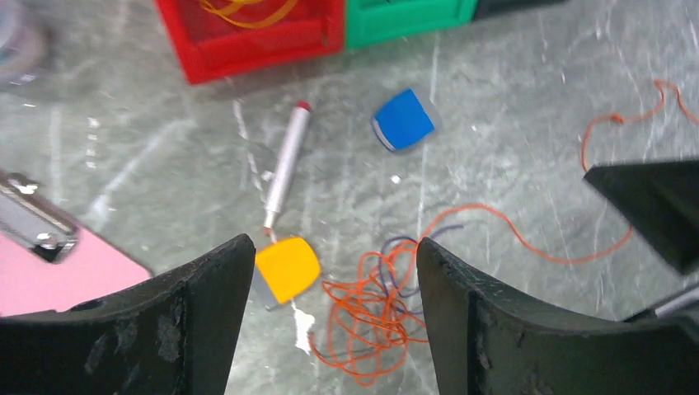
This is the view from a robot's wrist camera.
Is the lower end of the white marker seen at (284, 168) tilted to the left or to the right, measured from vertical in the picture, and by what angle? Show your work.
Ends: lower (265, 234); upper (304, 101)
Result: 16° left.
